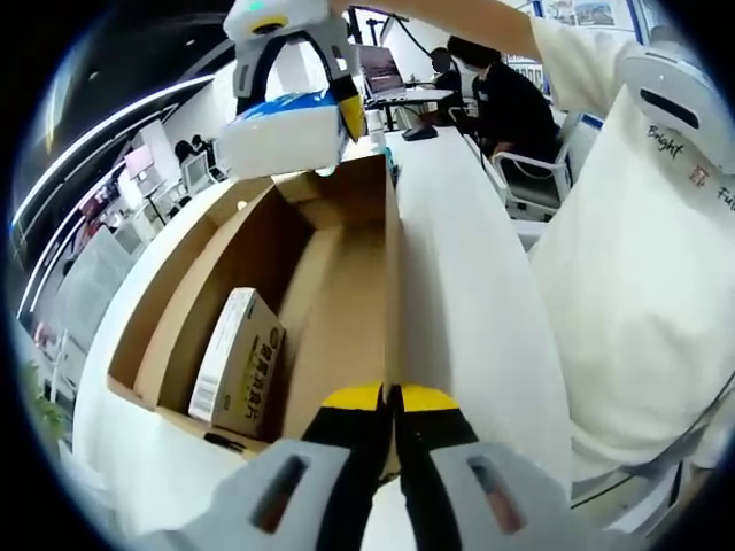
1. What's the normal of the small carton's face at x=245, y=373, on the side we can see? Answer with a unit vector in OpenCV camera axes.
(0.98, -0.06, -0.19)
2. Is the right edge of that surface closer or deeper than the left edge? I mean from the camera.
Deeper.
